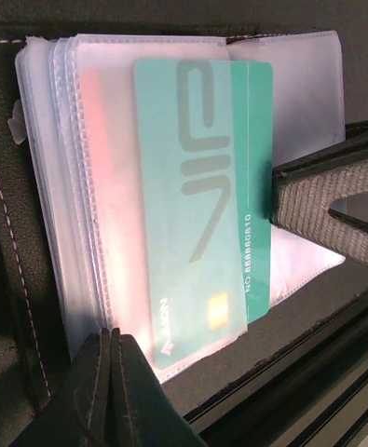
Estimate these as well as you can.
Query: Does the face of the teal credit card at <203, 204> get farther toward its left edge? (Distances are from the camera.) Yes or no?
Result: No.
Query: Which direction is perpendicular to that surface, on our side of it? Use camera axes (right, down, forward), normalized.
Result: (0.70, 0.12, -0.70)
